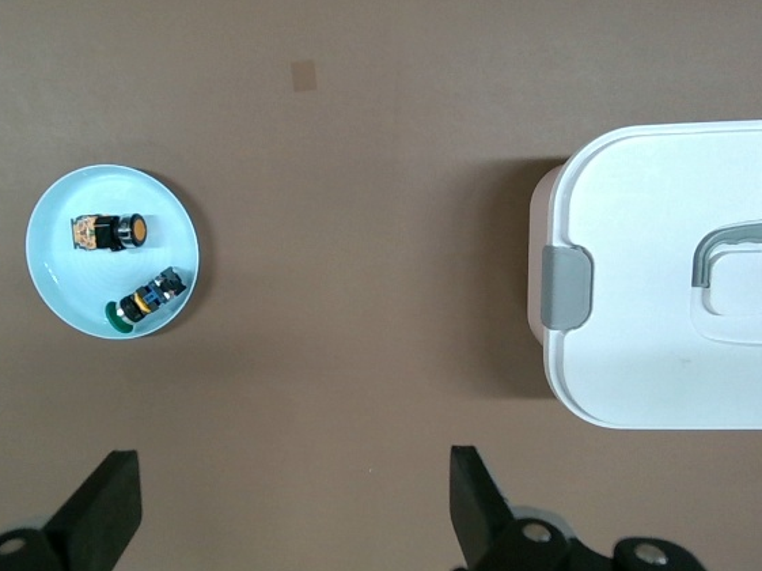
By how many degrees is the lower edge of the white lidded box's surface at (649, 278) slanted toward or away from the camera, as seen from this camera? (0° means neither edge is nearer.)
11 degrees away
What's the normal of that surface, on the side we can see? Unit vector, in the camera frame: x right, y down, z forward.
[0.05, 0.19, -0.98]
